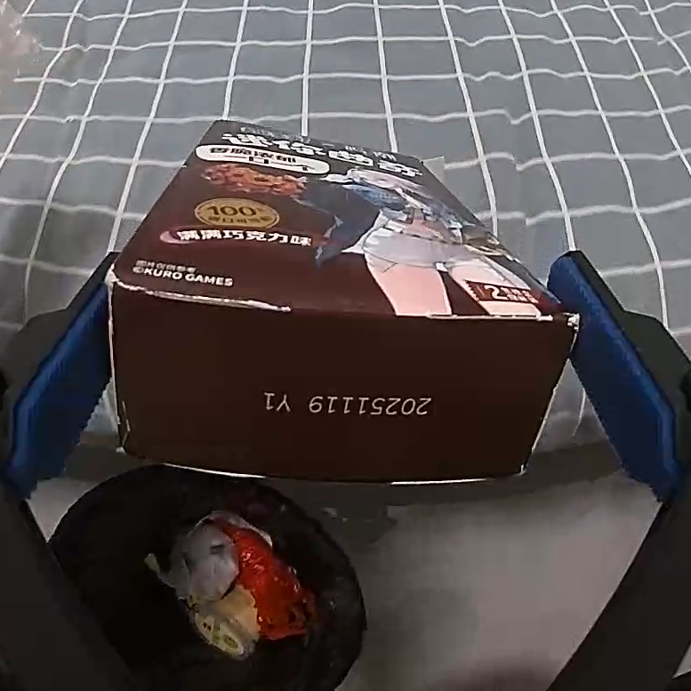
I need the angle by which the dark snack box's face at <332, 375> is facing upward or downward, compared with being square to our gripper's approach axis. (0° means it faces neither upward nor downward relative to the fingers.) 11 degrees up.
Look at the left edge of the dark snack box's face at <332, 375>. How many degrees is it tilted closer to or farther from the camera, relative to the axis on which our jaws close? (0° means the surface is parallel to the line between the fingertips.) 5 degrees closer.
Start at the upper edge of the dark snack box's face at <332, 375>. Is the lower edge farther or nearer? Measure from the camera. Farther.
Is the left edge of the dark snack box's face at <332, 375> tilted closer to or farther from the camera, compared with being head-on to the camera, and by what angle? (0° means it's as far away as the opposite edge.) 4 degrees closer.
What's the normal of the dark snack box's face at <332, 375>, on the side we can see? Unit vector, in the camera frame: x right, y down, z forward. [0.09, 0.47, -0.88]
